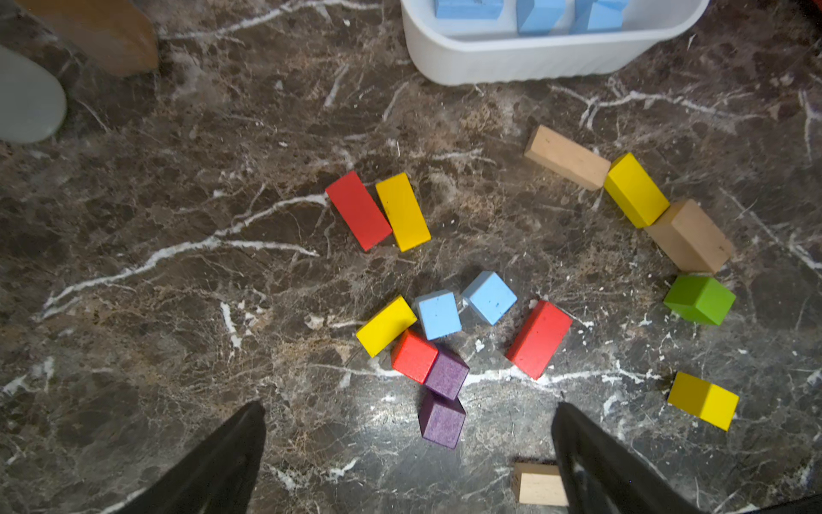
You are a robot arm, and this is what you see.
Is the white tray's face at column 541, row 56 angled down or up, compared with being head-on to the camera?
Down.

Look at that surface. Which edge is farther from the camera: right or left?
The right edge.

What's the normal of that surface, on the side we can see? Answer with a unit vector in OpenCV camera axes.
[0.10, 0.98, 0.15]

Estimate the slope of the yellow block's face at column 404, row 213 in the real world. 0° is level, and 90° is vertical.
1 deg.

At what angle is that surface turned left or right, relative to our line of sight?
5 deg right.

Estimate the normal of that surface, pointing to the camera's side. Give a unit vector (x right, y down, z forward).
[0.10, -0.03, -0.99]

